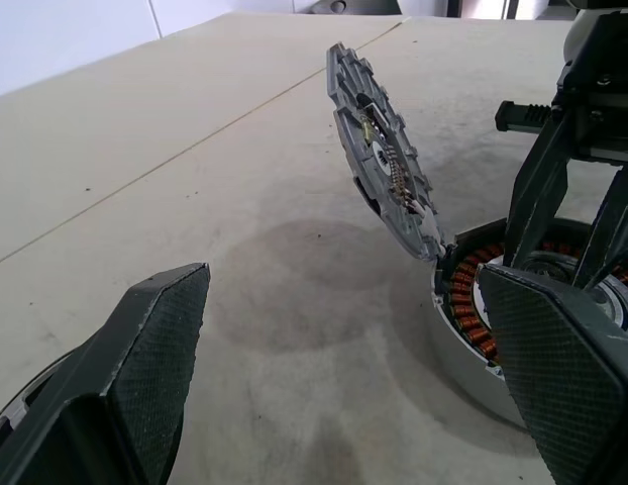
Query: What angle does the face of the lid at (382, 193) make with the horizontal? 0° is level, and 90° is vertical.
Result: 57°
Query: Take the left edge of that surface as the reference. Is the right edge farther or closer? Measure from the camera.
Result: farther
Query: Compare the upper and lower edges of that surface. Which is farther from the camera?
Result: upper
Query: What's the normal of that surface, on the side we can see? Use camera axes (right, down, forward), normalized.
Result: (0.76, -0.42, -0.50)
